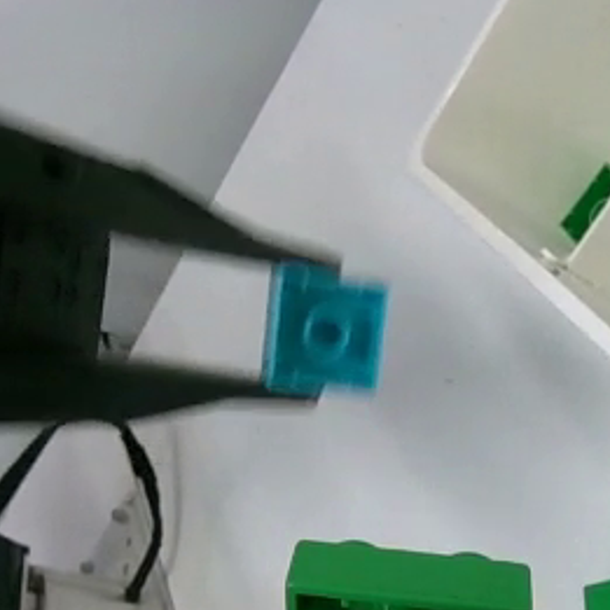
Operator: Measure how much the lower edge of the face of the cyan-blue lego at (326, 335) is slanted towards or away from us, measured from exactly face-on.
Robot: 1° towards
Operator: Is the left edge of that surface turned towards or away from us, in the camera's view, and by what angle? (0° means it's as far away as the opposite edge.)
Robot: 8° towards
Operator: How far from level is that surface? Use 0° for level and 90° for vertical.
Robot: 65°
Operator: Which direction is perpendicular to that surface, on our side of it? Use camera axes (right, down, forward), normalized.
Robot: [0.11, -0.05, -0.99]
